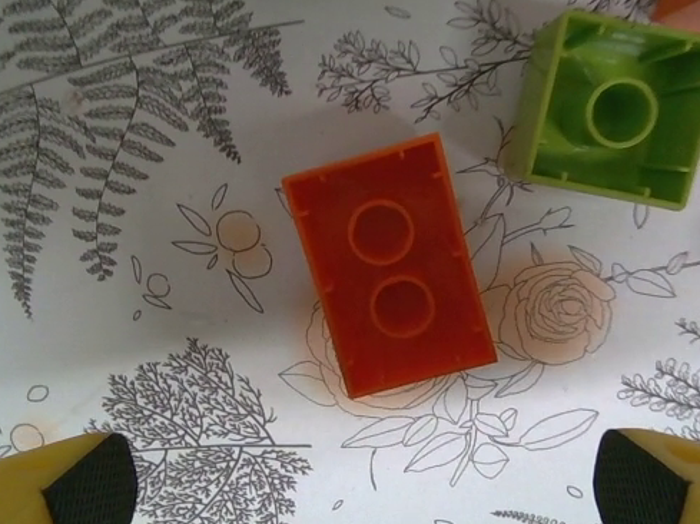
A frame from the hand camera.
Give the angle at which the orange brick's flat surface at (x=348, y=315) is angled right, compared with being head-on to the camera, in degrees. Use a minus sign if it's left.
-4
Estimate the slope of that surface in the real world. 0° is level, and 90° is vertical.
2 deg
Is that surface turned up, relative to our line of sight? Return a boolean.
false
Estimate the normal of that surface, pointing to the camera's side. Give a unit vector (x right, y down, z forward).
x=-0.07, y=0.17, z=-0.98
